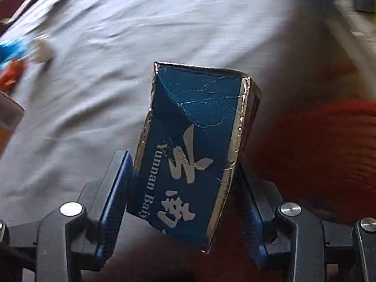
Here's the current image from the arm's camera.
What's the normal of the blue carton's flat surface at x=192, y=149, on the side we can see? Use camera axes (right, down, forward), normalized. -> (-0.41, 0.00, -0.91)
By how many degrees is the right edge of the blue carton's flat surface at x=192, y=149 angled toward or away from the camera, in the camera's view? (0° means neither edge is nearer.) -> 23° toward.
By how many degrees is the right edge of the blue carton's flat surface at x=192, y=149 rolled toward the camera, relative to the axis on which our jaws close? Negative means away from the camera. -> 26
